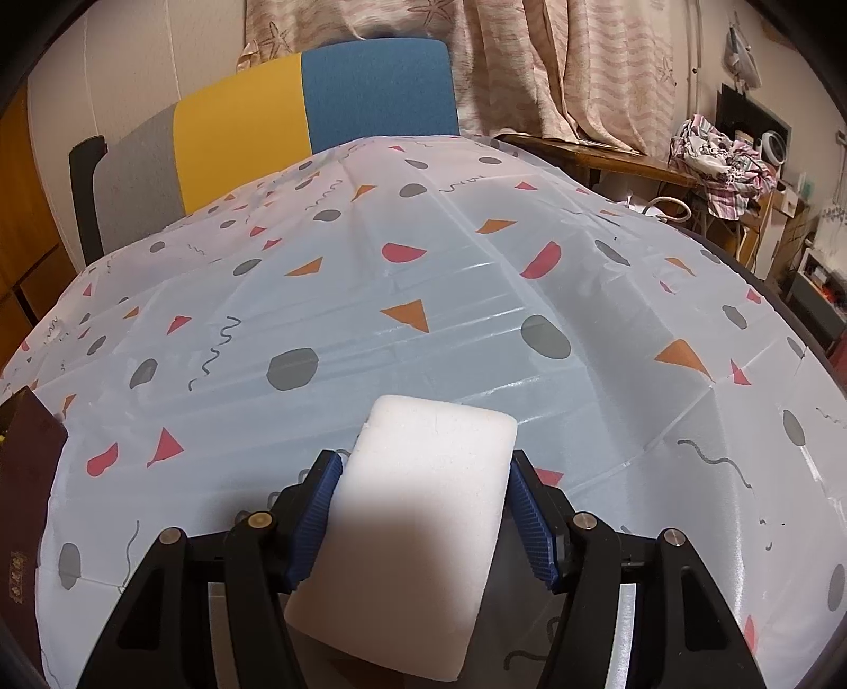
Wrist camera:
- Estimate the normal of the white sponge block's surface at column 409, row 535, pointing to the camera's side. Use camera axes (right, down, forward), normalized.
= (-0.07, -0.71, -0.71)
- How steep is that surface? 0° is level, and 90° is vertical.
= 2 deg
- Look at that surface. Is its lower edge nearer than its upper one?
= yes
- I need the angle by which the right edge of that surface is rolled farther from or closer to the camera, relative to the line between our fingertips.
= 4 deg closer to the camera
